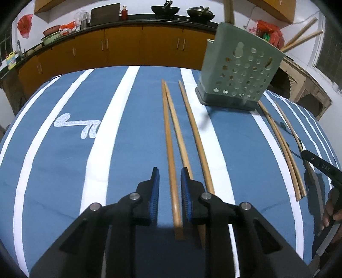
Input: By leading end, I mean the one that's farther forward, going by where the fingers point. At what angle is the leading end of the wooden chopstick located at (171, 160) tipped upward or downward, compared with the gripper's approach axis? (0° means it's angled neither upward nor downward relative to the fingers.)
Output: Upward by 37°.
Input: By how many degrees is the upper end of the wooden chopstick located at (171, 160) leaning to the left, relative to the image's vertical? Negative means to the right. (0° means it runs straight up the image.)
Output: 6
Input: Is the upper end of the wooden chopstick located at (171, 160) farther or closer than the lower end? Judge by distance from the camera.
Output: Farther.
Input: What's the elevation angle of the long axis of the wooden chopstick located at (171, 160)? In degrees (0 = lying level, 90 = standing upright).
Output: 0°.
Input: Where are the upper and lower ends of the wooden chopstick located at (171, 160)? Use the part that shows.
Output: (162, 80) and (179, 240)
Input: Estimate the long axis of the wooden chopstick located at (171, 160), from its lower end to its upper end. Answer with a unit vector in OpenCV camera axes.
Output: [-0.09, -0.79, 0.61]
